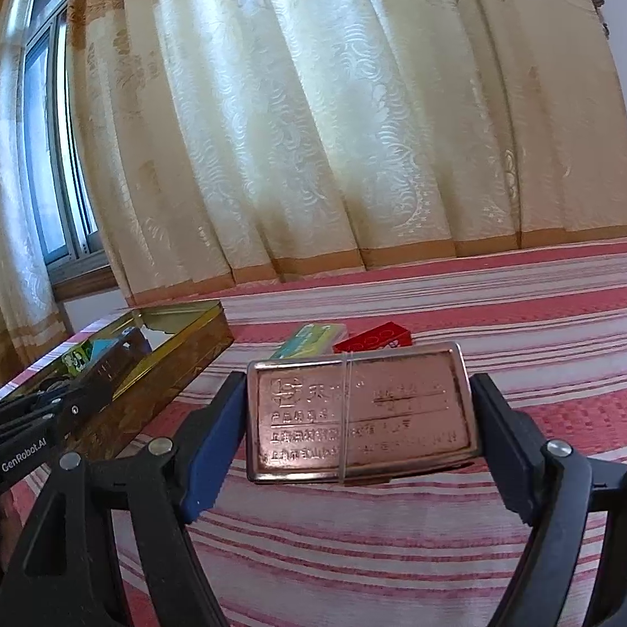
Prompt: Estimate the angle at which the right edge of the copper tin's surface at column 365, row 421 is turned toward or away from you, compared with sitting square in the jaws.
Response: 4 degrees toward me.

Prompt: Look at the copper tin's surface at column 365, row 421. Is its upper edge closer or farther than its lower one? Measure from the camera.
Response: Farther.

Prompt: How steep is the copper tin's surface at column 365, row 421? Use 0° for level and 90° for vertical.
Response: 32 degrees.

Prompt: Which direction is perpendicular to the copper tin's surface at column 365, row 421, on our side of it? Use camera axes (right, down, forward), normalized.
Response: (-0.16, -0.57, -0.81)

